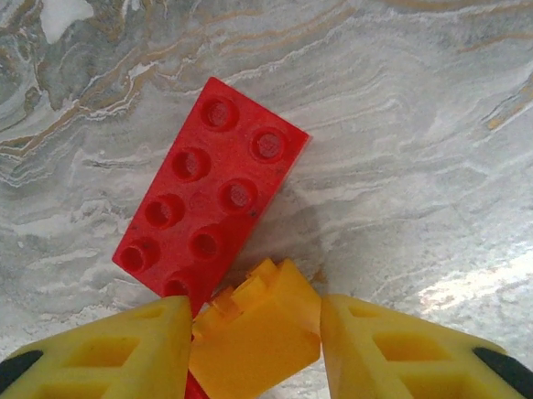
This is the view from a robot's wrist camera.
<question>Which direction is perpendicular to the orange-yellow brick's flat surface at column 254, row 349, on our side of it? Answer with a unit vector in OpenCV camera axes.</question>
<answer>[-0.04, 0.31, -0.95]</answer>
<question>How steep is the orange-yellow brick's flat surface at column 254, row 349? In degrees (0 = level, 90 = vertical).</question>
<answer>12 deg</answer>
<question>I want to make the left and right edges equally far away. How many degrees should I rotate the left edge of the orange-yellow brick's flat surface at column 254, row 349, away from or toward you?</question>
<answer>turn it toward me by 5 deg</answer>
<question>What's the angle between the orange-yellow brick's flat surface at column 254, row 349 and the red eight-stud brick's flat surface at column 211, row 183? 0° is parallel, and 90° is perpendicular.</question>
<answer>12 deg</answer>
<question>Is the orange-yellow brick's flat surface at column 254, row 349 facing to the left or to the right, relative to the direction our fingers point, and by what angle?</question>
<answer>left by 4 deg</answer>
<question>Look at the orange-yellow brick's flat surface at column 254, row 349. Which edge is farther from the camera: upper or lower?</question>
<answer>lower</answer>
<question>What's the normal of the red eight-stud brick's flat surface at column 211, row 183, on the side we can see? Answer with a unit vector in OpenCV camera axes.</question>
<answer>[-0.16, 0.14, -0.98]</answer>
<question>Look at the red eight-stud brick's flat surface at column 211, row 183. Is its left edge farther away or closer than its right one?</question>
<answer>farther away</answer>
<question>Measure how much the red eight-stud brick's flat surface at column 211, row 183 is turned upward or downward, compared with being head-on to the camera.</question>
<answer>down by 6 deg</answer>
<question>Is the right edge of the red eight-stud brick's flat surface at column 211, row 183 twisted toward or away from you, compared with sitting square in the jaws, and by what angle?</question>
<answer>toward by 11 deg</answer>
